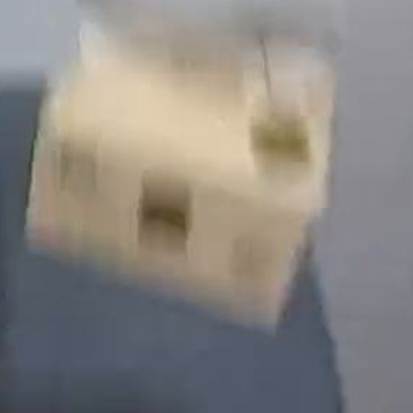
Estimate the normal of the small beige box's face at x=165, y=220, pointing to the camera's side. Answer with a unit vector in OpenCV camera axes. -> x=-0.21, y=0.63, z=-0.75
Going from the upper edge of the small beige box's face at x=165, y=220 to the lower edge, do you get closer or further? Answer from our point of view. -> Further
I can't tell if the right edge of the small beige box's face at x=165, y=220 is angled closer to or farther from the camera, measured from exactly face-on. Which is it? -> Closer
